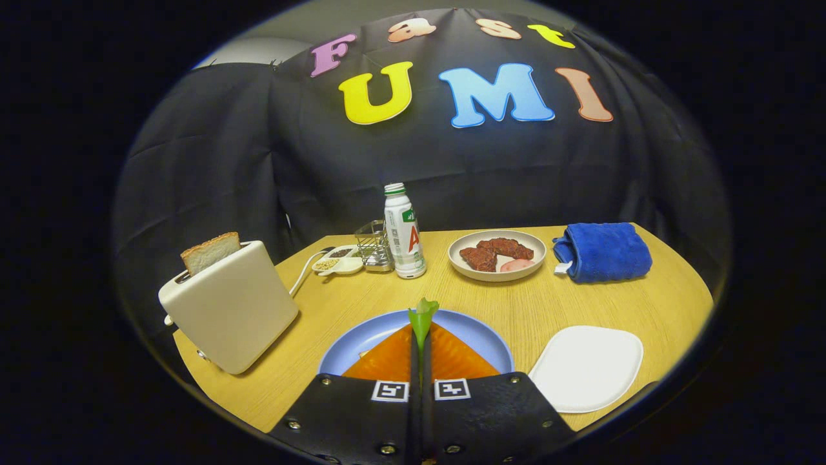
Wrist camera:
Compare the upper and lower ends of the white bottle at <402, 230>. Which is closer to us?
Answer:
The upper end
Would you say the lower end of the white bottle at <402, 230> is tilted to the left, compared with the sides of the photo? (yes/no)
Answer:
No
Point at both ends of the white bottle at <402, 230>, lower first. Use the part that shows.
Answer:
<412, 278> and <393, 183>
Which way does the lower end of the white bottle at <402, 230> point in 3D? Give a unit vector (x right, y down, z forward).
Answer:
(0.16, 0.96, 0.21)
